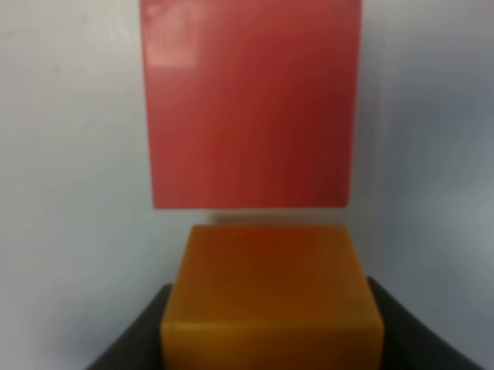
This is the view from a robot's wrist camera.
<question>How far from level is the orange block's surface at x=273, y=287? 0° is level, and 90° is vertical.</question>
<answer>79 degrees</answer>
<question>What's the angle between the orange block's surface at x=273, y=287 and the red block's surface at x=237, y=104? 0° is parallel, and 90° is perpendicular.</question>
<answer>79 degrees</answer>
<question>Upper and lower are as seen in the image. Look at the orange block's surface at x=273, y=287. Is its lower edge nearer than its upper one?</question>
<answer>yes</answer>
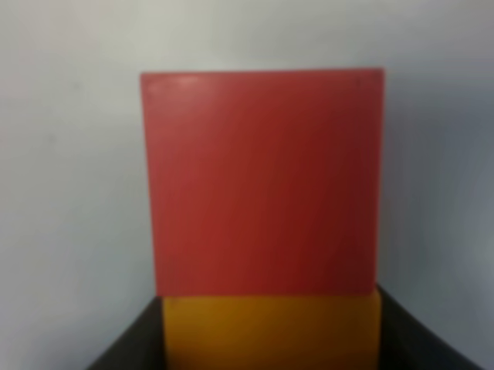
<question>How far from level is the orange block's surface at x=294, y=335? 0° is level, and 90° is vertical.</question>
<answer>2 degrees</answer>
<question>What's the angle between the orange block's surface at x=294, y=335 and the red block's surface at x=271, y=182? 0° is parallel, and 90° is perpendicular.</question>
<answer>4 degrees</answer>
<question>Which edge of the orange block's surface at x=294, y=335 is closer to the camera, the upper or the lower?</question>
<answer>the upper edge</answer>
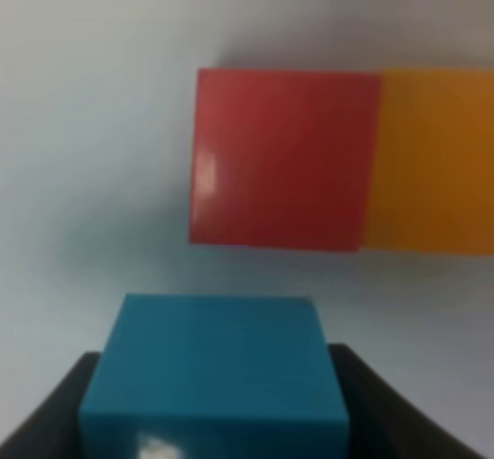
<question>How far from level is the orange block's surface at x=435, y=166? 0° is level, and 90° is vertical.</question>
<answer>3 degrees</answer>
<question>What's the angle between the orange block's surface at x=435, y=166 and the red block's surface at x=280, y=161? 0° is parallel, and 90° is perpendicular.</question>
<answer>2 degrees</answer>
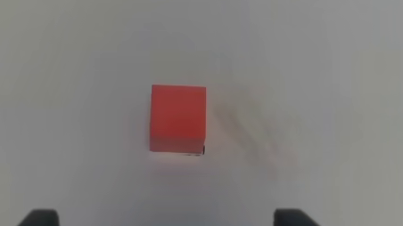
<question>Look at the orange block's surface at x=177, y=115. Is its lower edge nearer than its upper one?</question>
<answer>yes</answer>
